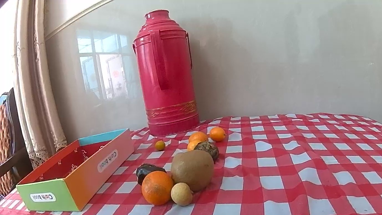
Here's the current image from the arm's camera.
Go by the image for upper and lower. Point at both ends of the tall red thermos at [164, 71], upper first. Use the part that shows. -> [155, 10] and [176, 133]
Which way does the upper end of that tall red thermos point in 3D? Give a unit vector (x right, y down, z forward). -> [-0.17, -0.98, -0.14]
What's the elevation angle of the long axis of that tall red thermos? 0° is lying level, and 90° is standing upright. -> 90 degrees
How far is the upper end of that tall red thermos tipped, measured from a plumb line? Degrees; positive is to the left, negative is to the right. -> 0
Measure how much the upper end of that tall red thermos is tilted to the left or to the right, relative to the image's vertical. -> 10 degrees to the left
